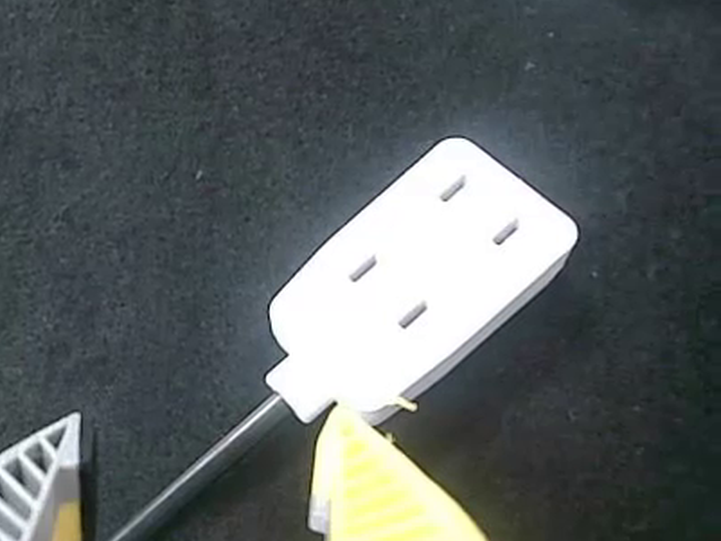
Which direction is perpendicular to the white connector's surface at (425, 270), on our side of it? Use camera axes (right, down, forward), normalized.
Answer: x=0.01, y=-0.31, z=-0.95
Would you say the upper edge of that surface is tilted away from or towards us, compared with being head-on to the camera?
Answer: Away
